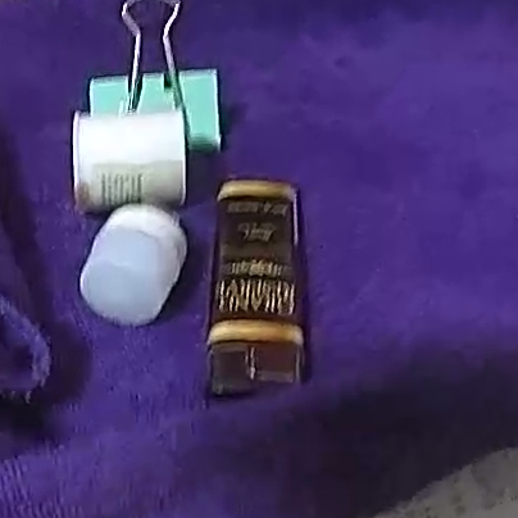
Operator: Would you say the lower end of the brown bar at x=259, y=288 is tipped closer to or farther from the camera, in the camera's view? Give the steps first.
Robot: Ends: lower x=258, y=397; upper x=261, y=180
Axis, upper to lower (right, down, forward): [-0.01, 0.69, -0.73]
Result: closer
